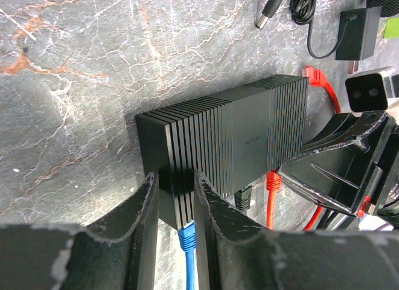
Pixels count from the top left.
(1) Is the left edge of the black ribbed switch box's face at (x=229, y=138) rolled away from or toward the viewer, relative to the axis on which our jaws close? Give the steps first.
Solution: Normal (right, down, forward): [0.66, 0.21, -0.72]
Line between the fingertips: [1.00, 0.00, 0.08]
Result: toward the viewer
